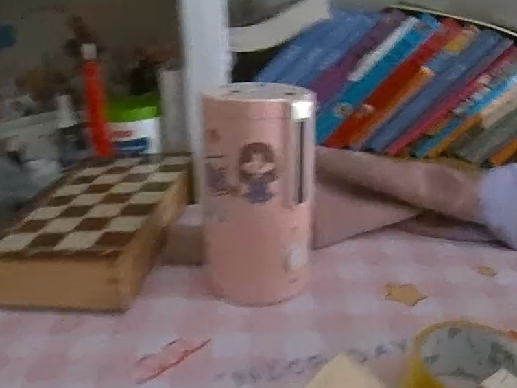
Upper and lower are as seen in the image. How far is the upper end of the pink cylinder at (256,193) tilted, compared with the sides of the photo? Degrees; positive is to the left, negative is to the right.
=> 0
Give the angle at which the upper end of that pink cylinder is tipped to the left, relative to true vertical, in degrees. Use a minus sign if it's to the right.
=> 0
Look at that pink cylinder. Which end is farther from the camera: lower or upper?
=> Lower.
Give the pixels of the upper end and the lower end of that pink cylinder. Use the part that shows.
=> (255,83) and (256,304)
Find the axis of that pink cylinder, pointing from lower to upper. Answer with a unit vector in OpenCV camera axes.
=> (0.00, -0.93, -0.36)
